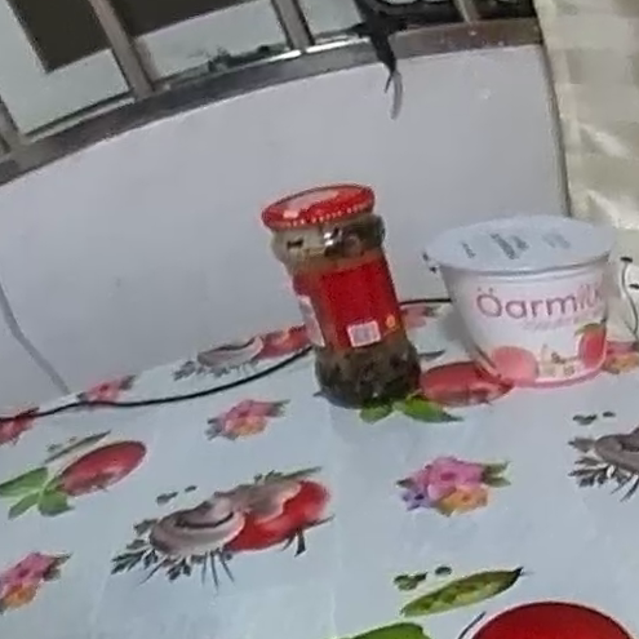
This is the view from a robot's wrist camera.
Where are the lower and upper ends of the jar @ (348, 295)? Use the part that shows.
(376, 405) and (316, 187)
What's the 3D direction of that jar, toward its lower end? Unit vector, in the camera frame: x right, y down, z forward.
[0.24, 0.91, 0.35]
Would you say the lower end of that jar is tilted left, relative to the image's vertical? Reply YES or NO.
NO
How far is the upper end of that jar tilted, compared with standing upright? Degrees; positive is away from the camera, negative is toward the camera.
-1
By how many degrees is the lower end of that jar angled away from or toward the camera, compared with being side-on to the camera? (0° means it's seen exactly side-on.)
20 degrees away.
